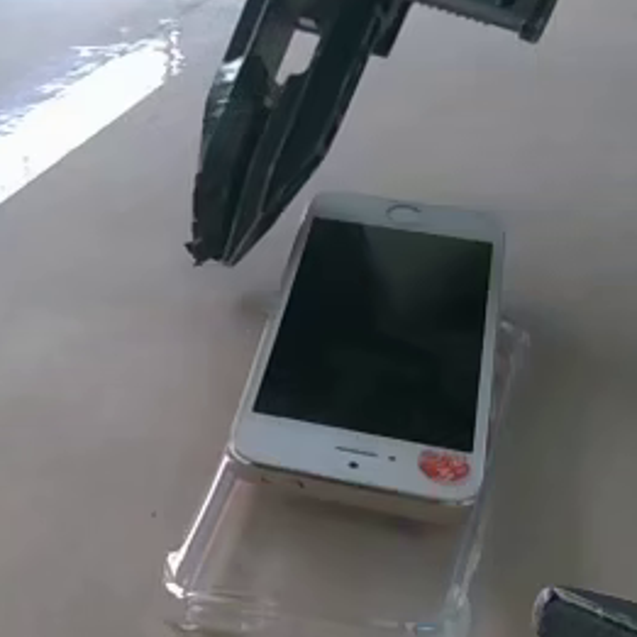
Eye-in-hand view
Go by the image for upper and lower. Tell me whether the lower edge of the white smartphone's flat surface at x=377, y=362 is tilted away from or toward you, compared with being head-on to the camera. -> toward me
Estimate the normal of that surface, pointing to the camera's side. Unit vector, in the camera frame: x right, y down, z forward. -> (0.08, -0.79, -0.61)
